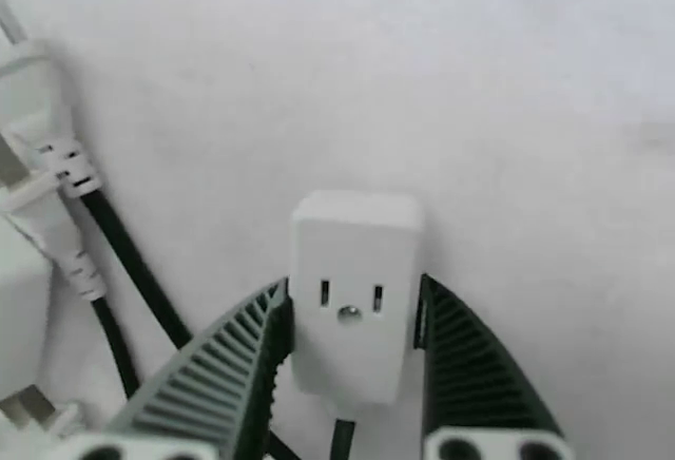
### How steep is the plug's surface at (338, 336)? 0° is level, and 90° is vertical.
8°

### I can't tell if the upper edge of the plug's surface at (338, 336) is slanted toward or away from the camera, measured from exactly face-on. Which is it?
toward

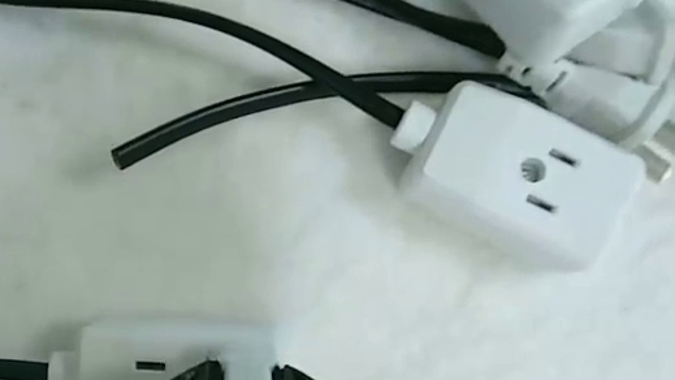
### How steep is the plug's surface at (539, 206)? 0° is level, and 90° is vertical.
5°

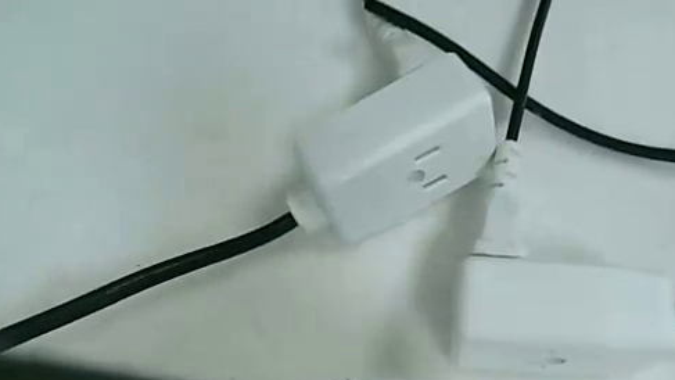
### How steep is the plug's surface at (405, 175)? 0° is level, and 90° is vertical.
73°

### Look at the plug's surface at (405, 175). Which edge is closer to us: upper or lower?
upper

